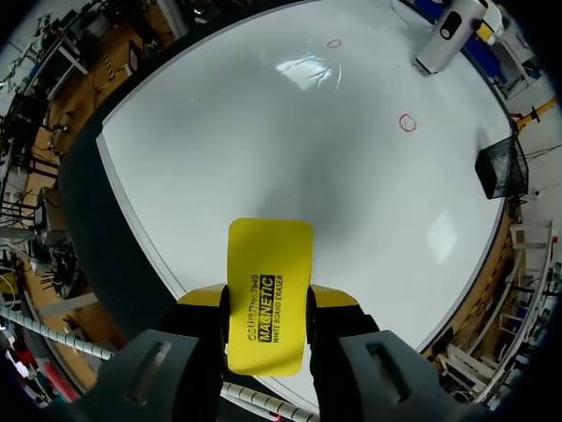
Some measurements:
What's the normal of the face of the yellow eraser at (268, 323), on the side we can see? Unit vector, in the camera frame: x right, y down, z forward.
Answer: [0.07, -0.05, -1.00]
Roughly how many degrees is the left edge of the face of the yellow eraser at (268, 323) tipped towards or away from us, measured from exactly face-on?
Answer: towards us by 1 degree
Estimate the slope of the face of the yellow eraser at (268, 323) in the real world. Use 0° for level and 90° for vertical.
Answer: 4 degrees
